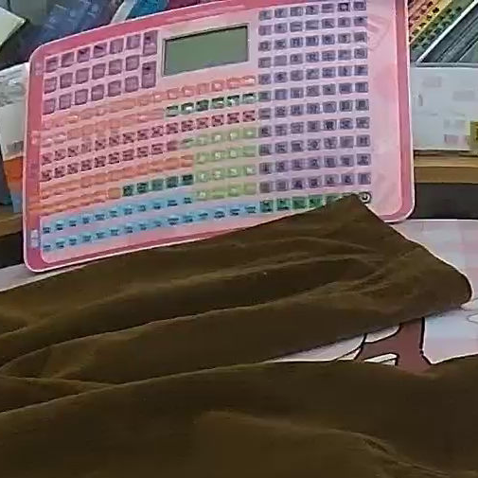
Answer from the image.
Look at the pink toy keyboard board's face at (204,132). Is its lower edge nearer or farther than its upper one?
Nearer
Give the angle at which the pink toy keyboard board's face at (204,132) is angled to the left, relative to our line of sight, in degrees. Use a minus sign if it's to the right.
16
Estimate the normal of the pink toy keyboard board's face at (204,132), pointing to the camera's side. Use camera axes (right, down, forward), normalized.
x=-0.21, y=-0.15, z=-0.97
